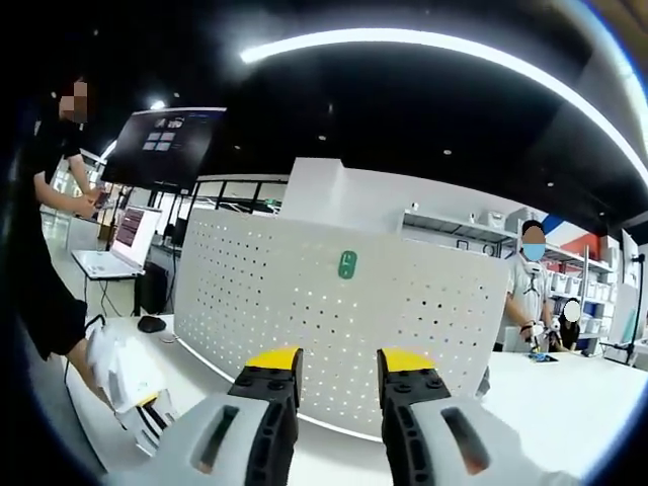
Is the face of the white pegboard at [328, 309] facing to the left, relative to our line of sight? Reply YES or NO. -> YES
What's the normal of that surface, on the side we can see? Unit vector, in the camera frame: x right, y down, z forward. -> (-0.33, -0.16, -0.93)
